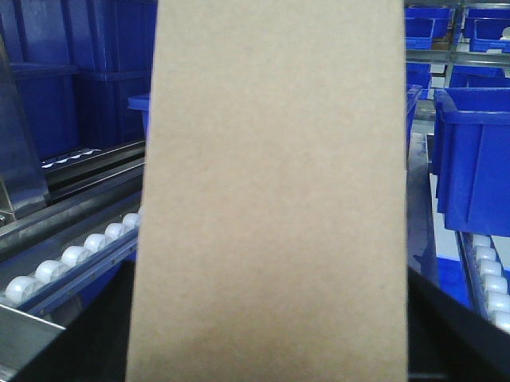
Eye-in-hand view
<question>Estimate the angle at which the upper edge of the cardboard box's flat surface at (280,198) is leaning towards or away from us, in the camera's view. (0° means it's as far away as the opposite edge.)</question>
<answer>1° away</answer>
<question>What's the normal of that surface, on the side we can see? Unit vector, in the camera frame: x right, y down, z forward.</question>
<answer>x=-0.04, y=-0.03, z=-1.00</answer>
